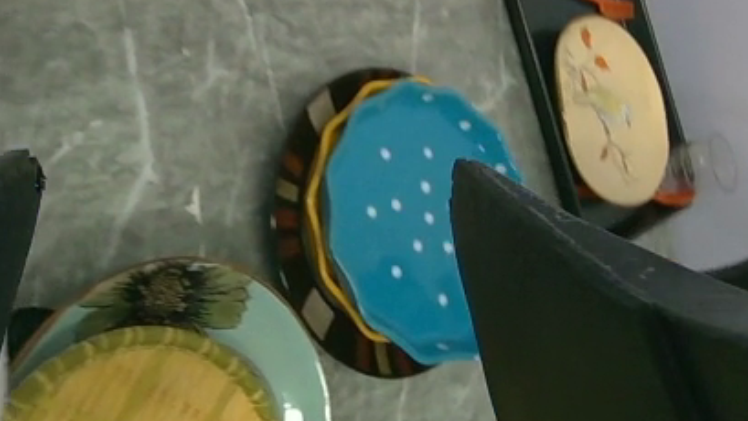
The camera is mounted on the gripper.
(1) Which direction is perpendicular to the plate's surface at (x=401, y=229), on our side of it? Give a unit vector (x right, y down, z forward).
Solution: [0.64, -0.13, -0.76]
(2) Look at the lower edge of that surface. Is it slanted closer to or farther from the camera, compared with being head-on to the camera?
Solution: closer to the camera
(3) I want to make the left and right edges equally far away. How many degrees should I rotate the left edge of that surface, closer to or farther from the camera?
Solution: turn it farther from the camera by 42°
